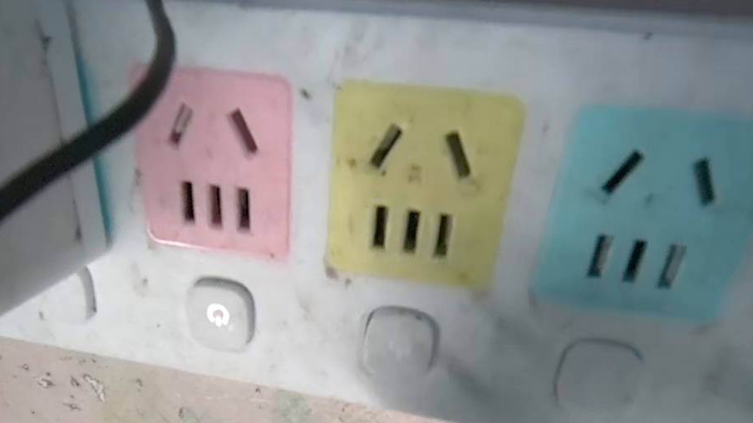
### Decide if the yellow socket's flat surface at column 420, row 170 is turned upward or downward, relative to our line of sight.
Down.

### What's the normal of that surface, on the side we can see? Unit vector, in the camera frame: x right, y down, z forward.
[-0.16, 0.26, -0.95]

